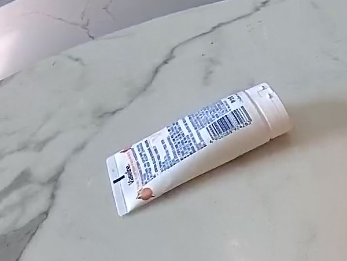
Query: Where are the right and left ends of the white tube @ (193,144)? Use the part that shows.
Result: (282,102) and (106,192)
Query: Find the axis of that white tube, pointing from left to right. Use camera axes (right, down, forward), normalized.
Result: [0.88, -0.45, -0.16]
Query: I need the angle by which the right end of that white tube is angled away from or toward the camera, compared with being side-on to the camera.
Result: 8 degrees toward
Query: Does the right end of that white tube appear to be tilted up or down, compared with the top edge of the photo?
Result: up
